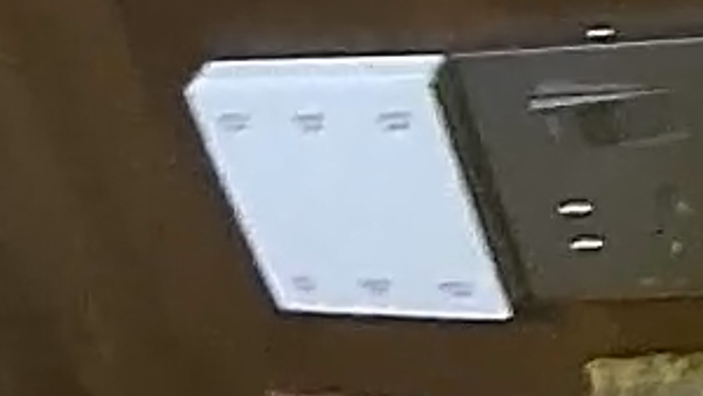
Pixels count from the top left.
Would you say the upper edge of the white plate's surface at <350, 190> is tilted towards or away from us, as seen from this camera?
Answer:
towards us
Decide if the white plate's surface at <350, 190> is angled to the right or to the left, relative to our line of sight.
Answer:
to the left
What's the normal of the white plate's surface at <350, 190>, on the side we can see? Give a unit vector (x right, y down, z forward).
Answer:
x=-0.41, y=0.61, z=-0.68
